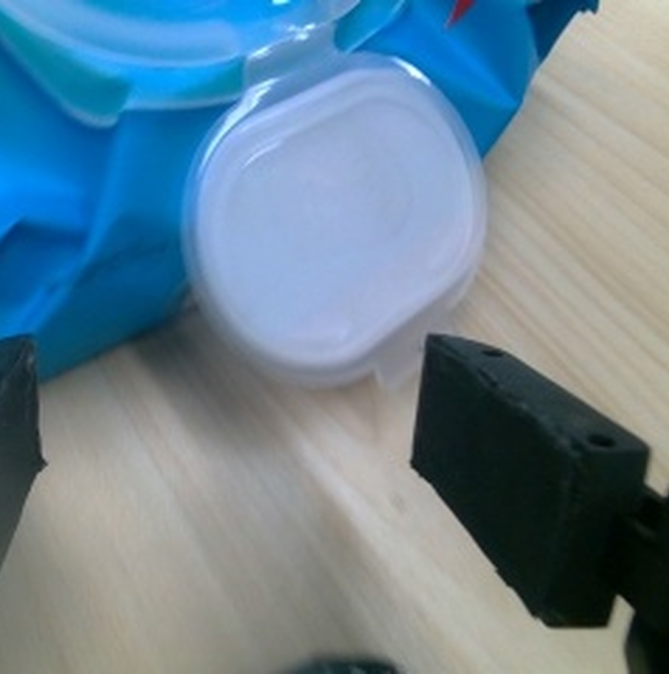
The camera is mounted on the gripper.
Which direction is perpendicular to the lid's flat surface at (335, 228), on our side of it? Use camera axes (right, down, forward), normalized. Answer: [0.52, 0.03, -0.85]
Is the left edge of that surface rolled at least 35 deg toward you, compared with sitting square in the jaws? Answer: no
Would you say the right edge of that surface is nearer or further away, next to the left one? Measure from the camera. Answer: further away
